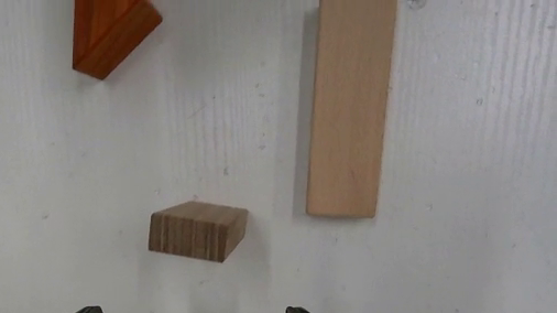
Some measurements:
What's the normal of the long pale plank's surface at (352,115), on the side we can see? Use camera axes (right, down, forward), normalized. x=-0.04, y=-0.01, z=-1.00
